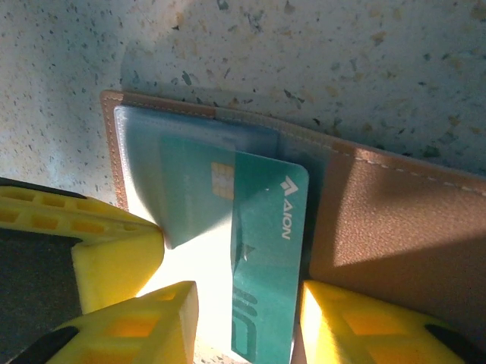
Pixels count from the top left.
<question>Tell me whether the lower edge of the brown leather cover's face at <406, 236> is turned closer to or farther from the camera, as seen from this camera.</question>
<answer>farther from the camera</answer>
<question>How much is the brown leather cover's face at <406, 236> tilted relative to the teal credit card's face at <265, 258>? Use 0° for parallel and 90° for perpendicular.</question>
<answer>4 degrees</answer>
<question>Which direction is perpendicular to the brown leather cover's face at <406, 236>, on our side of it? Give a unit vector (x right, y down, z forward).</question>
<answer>x=-0.54, y=0.28, z=-0.79</answer>
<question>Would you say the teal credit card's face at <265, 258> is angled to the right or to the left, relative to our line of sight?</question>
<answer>to the left</answer>
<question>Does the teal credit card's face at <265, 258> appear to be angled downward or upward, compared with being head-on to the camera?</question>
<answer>downward</answer>
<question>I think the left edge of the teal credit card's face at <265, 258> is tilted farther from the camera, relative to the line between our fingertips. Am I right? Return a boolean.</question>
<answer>true</answer>
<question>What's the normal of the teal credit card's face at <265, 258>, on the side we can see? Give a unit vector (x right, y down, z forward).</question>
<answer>x=-0.57, y=0.34, z=-0.75</answer>
